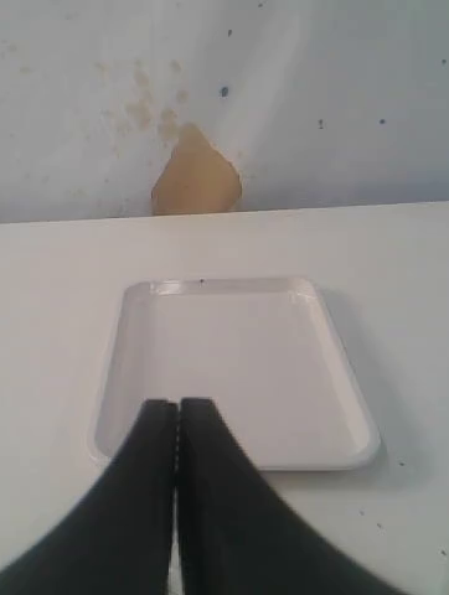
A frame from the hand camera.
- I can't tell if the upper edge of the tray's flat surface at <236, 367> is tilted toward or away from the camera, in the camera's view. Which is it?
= Away
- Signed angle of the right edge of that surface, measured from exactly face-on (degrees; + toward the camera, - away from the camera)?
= -1
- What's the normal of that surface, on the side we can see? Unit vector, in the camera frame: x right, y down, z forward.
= (-0.01, -0.86, -0.51)
